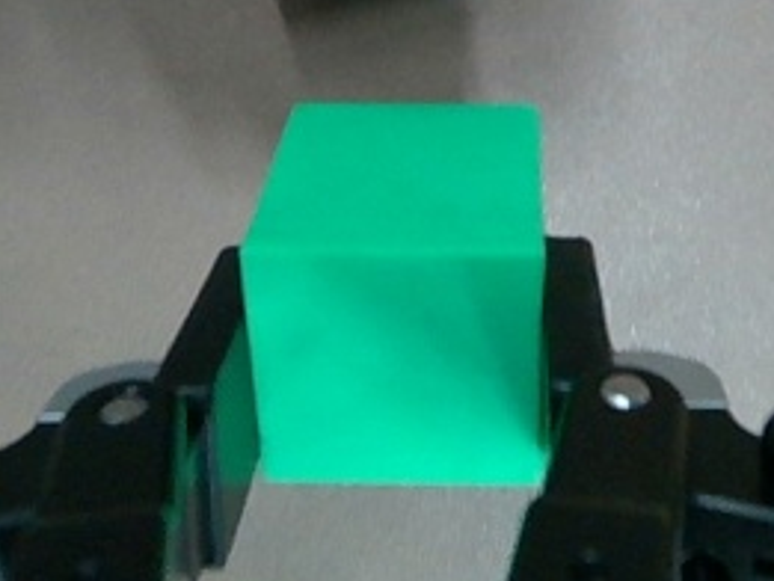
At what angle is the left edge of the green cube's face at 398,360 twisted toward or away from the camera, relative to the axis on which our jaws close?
2 deg away from the camera

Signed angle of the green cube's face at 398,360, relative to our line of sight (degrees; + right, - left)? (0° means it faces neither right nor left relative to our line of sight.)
-6

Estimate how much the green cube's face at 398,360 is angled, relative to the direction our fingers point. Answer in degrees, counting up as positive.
-3

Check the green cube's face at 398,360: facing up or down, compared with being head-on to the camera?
Down

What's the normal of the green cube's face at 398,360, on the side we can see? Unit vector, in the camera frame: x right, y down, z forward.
[-0.10, 0.49, -0.86]

